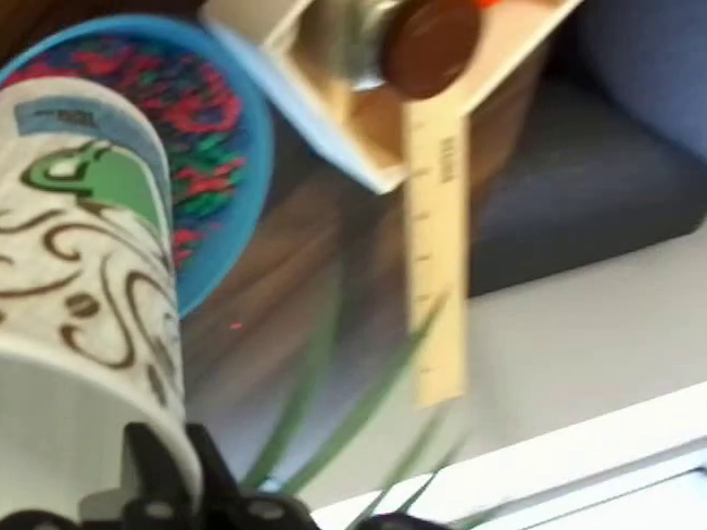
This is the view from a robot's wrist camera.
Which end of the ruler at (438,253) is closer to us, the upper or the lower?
The upper end.
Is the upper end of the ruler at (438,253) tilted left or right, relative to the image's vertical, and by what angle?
Left by 1 degree.
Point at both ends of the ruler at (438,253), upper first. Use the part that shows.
(435,92) and (441,406)
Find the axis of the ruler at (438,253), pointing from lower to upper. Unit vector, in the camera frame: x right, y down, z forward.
x=-0.09, y=-0.88, z=-0.47
